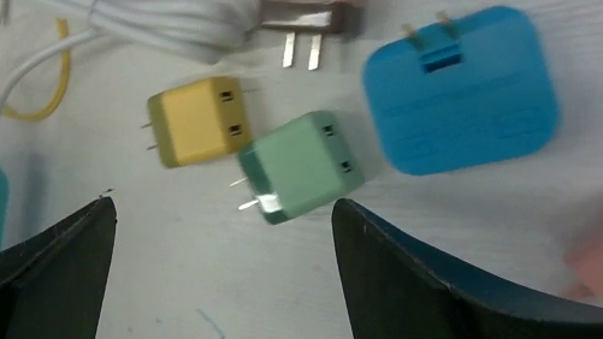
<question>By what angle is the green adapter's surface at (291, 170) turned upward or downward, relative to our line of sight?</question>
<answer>Down by 12°</answer>
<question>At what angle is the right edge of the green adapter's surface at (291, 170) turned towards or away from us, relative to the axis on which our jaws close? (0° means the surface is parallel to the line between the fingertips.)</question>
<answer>Towards by 30°</answer>
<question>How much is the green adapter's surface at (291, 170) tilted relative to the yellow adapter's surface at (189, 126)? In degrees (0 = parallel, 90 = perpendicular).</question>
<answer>2°</answer>
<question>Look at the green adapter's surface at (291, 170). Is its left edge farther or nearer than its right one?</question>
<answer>Farther</answer>
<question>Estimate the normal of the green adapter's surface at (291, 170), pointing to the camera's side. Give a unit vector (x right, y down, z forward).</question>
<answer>[-0.37, 0.19, -0.91]</answer>
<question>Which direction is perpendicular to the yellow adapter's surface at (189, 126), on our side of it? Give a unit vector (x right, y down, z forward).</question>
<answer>[-0.35, 0.17, -0.92]</answer>
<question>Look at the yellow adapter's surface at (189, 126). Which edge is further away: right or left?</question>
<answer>Left</answer>
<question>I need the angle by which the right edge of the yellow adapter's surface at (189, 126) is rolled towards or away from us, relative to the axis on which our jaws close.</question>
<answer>Towards by 29°</answer>
